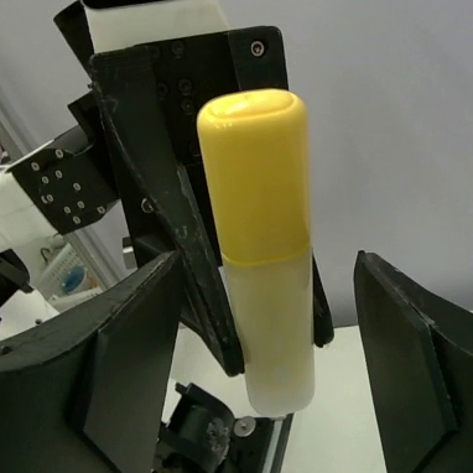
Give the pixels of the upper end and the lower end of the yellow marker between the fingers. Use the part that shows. (244,92) and (289,414)
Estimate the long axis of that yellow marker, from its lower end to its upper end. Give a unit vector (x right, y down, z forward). x=-0.14, y=-0.79, z=-0.59
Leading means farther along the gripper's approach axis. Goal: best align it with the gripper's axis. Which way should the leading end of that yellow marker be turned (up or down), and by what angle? Turn it down by 73 deg.
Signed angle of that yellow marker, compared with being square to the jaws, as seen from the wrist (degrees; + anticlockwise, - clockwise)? 5
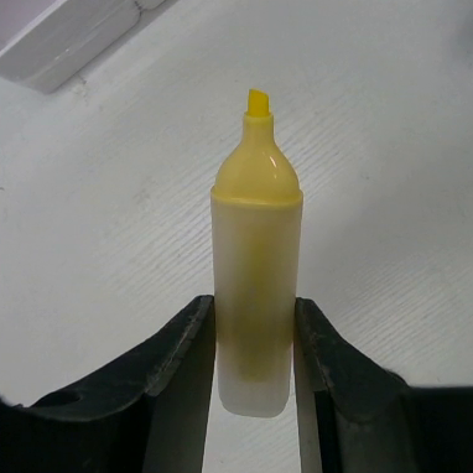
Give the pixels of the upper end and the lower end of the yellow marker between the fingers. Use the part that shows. (257,91) and (256,416)
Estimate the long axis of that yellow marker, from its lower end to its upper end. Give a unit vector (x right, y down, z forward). x=-0.02, y=-0.89, z=-0.46
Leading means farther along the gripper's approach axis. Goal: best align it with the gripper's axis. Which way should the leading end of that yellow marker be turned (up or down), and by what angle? Turn it down by 68 deg.
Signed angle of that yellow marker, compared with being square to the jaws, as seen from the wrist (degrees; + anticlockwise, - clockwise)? -1
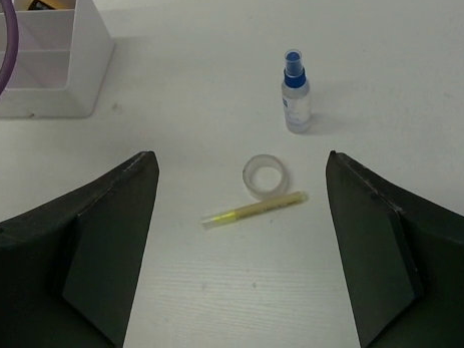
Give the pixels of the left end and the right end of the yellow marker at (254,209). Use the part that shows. (202,224) and (306,194)
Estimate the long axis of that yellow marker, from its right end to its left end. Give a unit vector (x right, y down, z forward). x=-0.95, y=0.27, z=0.12
